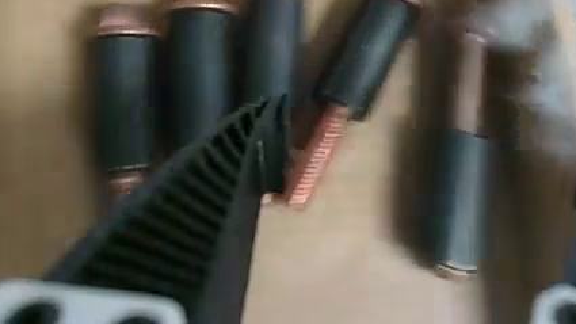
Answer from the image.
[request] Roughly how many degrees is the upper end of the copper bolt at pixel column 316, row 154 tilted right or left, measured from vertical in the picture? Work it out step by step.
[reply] Ends: upper column 342, row 105; lower column 290, row 206
Result: 27 deg right
